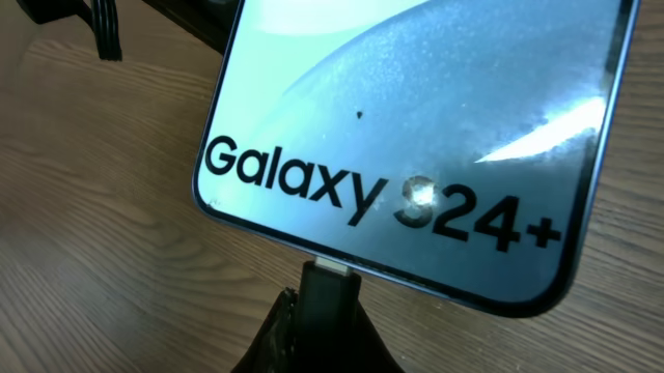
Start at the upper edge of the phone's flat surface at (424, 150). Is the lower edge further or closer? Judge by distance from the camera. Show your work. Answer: Normal (right, down, forward): x=-0.24, y=-0.08, z=-0.97
Result: Closer.
